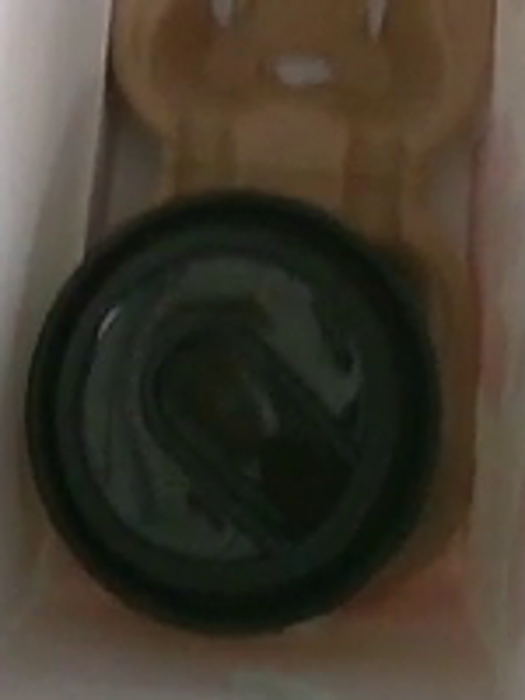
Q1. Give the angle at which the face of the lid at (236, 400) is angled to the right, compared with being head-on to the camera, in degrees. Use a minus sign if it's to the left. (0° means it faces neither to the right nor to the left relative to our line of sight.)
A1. -6

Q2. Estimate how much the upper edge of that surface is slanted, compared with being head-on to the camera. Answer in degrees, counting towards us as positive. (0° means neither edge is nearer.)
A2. 3

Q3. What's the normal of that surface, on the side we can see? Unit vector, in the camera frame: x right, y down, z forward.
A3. (-0.09, 0.02, -1.00)

